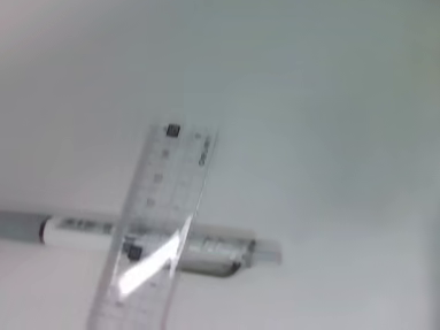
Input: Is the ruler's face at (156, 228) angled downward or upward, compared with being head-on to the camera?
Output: Up.
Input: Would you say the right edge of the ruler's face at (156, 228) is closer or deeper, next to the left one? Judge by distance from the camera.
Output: Closer.
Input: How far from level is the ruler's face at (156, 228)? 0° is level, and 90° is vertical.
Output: 0 degrees.
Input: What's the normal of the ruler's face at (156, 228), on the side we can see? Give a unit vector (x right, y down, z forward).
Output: x=-0.20, y=-0.23, z=-0.95
